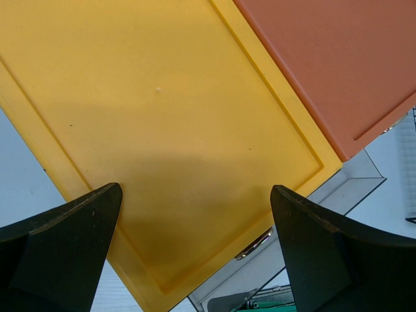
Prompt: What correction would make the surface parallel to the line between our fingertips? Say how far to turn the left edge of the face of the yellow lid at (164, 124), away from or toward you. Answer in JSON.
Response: {"turn": "away", "degrees": 10}

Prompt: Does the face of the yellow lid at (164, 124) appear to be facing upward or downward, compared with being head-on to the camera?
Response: Up.

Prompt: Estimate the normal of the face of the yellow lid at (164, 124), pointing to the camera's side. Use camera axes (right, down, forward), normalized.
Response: x=0.19, y=-0.15, z=-0.97

